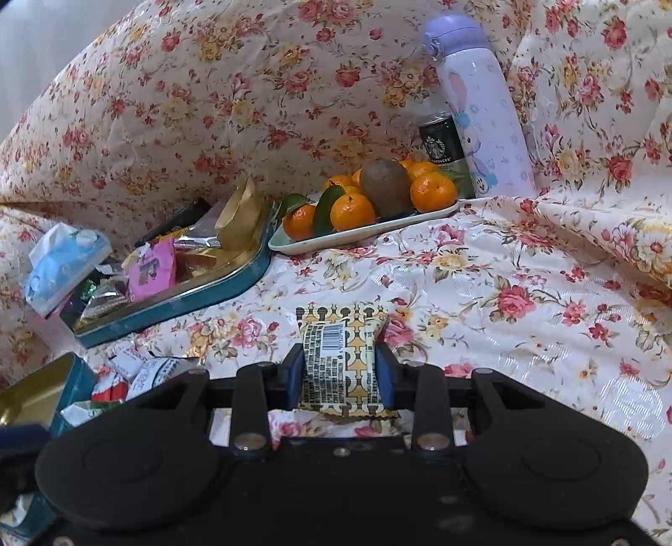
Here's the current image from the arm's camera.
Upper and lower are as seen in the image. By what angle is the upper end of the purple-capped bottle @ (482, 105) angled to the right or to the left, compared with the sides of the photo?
18° left.
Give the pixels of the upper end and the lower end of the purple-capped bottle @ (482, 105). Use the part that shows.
(445, 14) and (507, 201)
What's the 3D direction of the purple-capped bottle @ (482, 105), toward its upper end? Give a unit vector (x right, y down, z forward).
x=-0.31, y=-0.91, z=-0.27
